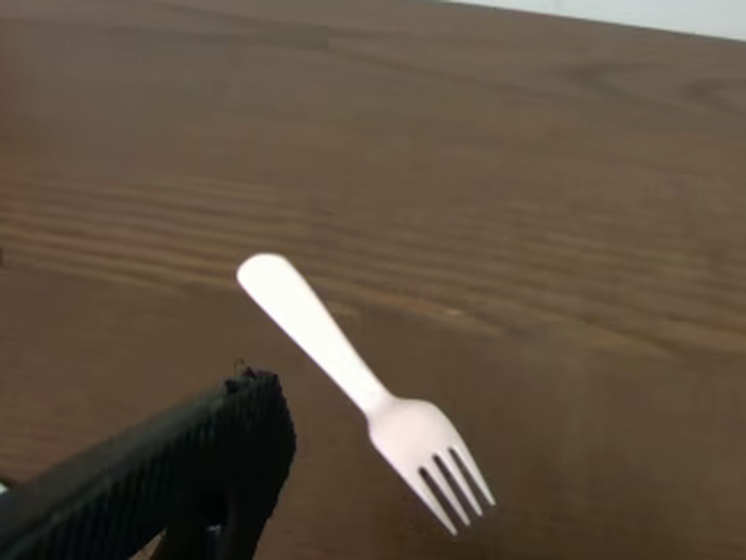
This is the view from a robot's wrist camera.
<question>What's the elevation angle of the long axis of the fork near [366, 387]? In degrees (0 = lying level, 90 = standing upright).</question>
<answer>1°</answer>
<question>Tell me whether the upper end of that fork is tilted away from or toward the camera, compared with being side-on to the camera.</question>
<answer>away</answer>
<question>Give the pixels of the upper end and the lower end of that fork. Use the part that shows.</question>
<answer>[252, 257] and [481, 517]</answer>
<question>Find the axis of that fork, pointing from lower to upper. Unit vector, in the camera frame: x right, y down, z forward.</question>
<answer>[-0.52, -0.53, 0.67]</answer>
